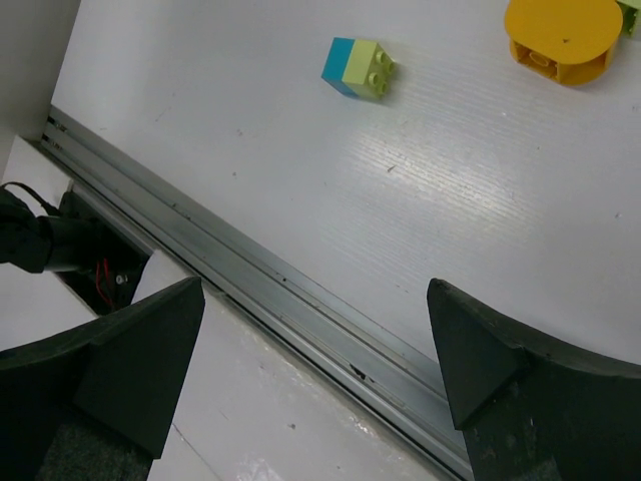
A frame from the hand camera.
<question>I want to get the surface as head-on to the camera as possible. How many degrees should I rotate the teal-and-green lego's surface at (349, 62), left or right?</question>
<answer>turn it 30 deg right</answer>
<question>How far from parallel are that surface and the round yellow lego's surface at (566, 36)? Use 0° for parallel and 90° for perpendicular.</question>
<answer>2 deg</answer>
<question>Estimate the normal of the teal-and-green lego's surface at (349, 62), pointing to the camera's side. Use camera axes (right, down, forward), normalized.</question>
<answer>(-0.51, -0.06, -0.86)</answer>
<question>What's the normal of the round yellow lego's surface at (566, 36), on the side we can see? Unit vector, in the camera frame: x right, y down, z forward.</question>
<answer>(-0.53, -0.06, -0.84)</answer>
